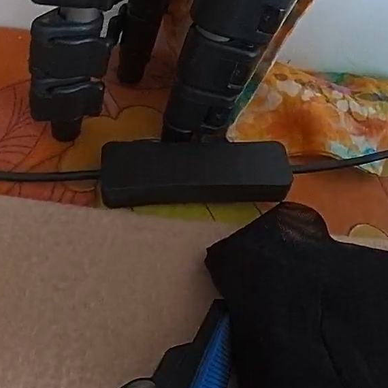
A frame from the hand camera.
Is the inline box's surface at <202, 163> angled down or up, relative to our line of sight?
Up.

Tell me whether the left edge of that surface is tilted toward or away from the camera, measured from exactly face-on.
Toward.

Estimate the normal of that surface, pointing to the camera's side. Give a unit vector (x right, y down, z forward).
[0.12, -0.51, -0.85]

